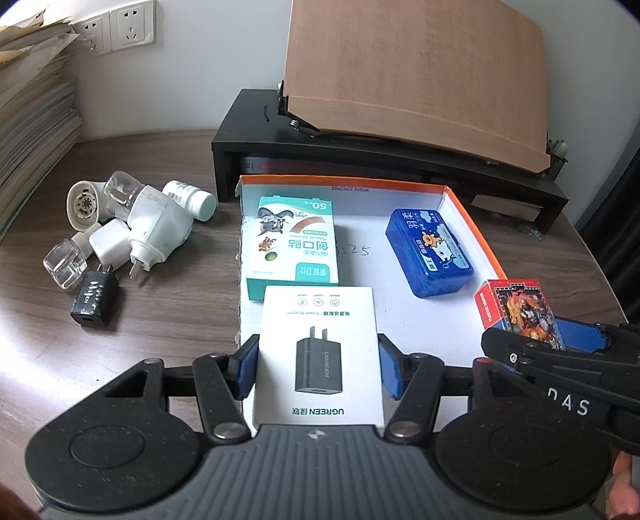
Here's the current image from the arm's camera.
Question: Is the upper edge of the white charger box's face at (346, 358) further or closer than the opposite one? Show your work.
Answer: Normal (right, down, forward): x=0.01, y=-0.66, z=-0.75
Result: Further.

